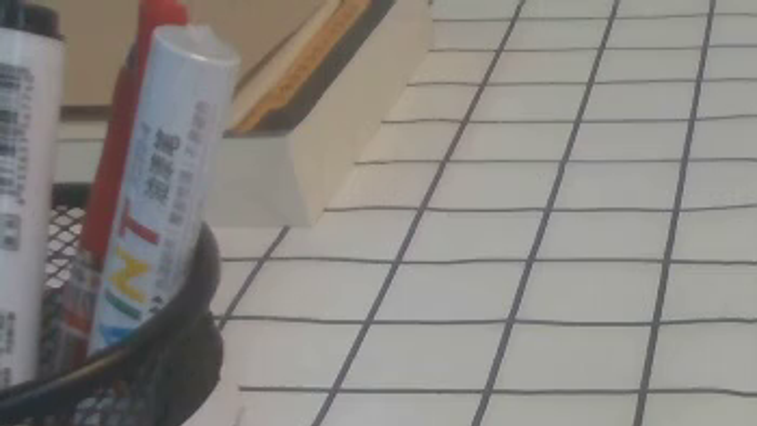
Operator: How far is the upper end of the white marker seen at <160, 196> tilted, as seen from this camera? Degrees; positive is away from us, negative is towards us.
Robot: -24
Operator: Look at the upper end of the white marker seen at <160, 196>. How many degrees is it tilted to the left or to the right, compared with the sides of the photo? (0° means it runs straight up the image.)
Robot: 15 degrees right
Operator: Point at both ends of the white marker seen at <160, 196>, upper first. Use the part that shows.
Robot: <205, 26> and <117, 360>
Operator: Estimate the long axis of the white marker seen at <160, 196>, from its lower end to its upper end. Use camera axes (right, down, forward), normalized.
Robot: [0.33, -0.87, -0.36]
